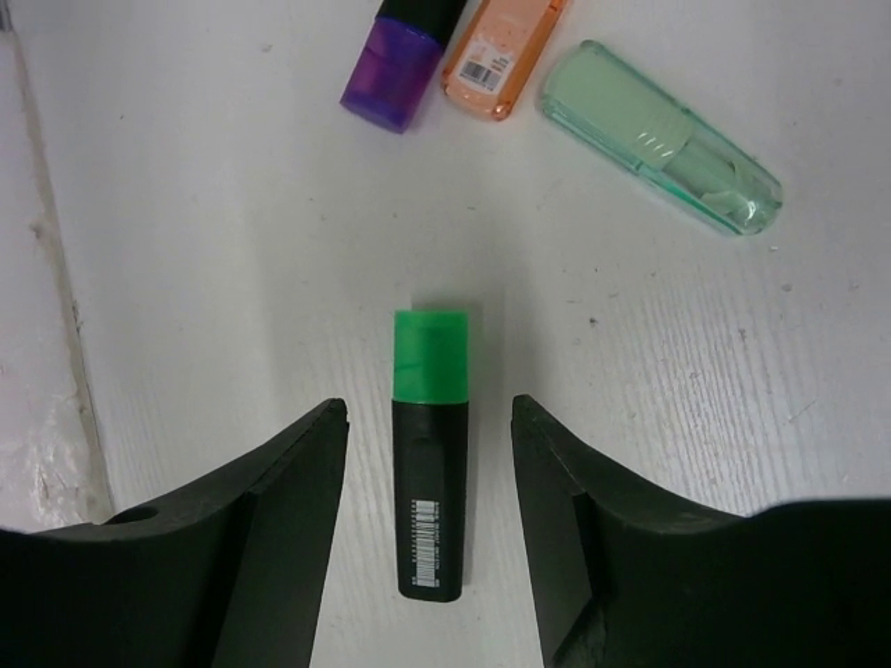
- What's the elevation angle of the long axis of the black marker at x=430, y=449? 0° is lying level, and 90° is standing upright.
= 3°
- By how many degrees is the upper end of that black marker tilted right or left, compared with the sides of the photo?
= 0°
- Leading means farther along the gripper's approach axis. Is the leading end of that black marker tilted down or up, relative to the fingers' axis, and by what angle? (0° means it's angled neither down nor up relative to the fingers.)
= 45° up
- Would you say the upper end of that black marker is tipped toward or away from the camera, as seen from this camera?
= Toward
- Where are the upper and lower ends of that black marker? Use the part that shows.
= x=432, y=311 and x=429, y=601
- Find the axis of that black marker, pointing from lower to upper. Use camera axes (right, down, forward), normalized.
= (0.01, -1.00, -0.08)
